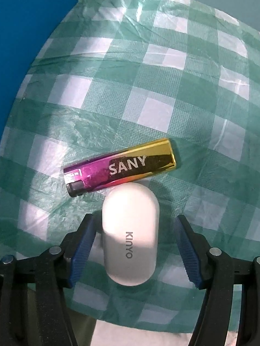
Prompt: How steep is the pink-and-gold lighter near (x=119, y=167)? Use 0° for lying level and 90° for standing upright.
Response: 0°.

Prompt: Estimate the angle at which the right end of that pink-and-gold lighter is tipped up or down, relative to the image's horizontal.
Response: Up by 16°.

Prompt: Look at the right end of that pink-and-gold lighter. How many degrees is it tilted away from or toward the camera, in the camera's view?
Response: Toward the camera by 7°.

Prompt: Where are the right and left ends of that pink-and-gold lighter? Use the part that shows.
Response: (x=173, y=152) and (x=65, y=183)

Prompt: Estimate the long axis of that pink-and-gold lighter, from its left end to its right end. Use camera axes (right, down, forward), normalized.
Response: x=0.96, y=-0.27, z=-0.06

